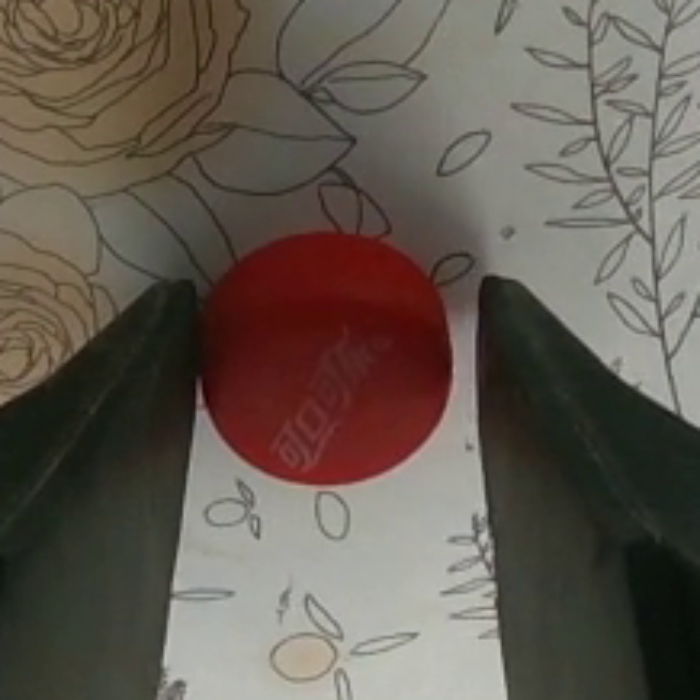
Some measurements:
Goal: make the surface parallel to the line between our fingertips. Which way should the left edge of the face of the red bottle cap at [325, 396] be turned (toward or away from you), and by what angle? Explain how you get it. Normal (right, down, forward): (0.06, 0.56, -0.83)
Line between the fingertips: (1.00, 0.00, 0.00)
Result: Turn it 3 degrees away from me.
